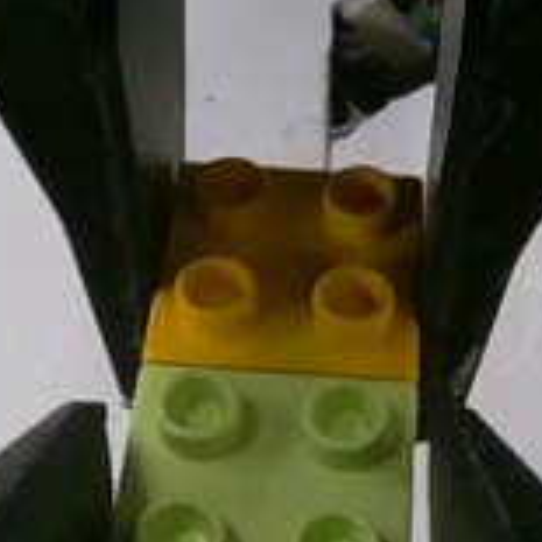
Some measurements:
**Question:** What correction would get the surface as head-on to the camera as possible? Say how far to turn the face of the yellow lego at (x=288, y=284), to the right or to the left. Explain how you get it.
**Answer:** Normal (right, down, forward): [-0.02, -0.62, -0.79]
Result: turn it to the right by 1°

